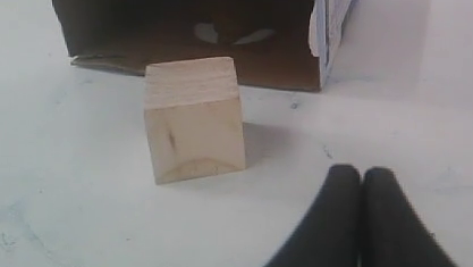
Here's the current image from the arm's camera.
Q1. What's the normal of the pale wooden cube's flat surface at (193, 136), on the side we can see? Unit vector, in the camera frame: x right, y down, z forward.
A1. (0.09, 0.57, -0.81)

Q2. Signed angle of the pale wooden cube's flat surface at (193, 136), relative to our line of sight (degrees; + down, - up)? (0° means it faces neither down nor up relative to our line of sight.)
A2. 35

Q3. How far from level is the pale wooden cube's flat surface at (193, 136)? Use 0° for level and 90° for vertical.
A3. 89°

